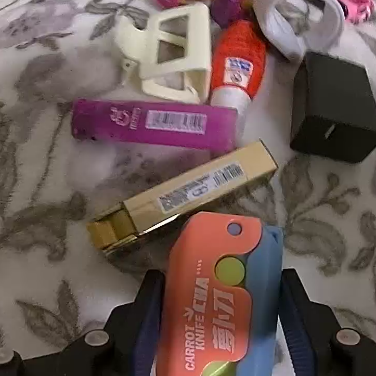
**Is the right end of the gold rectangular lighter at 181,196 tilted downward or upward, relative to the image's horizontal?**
Upward

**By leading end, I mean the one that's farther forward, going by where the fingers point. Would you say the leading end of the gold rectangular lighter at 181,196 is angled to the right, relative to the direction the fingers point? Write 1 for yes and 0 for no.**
1

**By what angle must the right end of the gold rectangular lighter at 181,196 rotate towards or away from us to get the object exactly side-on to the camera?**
Turn it 9° towards us

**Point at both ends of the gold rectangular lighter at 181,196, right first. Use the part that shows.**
271,153 and 91,240

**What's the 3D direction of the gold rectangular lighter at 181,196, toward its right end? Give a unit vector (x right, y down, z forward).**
(0.89, -0.42, 0.18)

